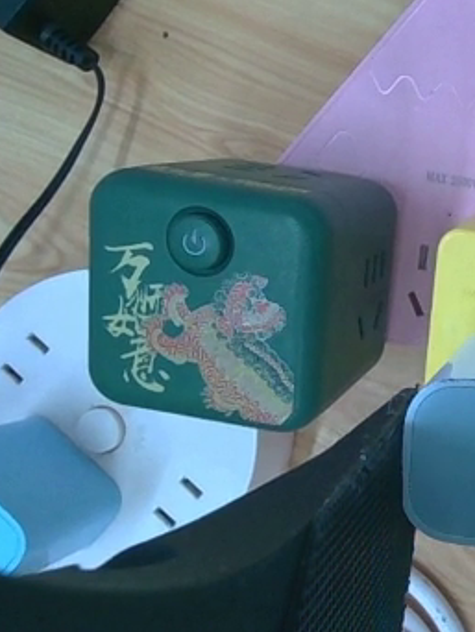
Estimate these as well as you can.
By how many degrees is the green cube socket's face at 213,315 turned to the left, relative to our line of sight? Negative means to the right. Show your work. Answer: Normal (right, down, forward): [-0.47, 0.21, -0.86]
Result: 30
